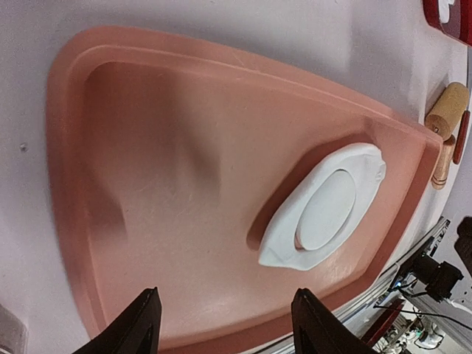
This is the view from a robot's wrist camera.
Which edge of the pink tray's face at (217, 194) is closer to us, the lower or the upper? The upper edge
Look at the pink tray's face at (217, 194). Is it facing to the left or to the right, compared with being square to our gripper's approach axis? To the right
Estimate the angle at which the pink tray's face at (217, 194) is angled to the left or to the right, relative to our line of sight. To the right by 26°
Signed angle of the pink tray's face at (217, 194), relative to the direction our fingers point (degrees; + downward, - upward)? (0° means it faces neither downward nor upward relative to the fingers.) 0
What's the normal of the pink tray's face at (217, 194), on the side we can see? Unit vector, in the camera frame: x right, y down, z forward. (0.46, 0.40, -0.80)
